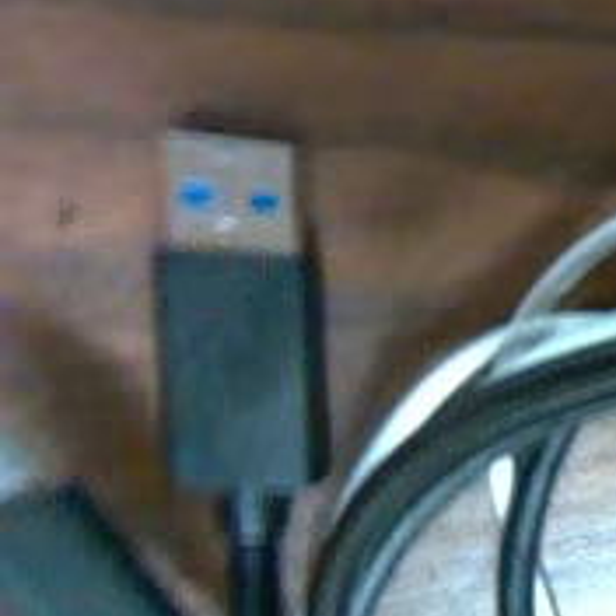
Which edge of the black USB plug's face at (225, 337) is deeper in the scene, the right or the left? The left edge
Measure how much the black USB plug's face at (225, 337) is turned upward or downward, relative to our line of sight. Downward by 3 degrees
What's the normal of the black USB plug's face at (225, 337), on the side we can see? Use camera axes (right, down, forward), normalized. (-0.22, 0.03, -0.97)
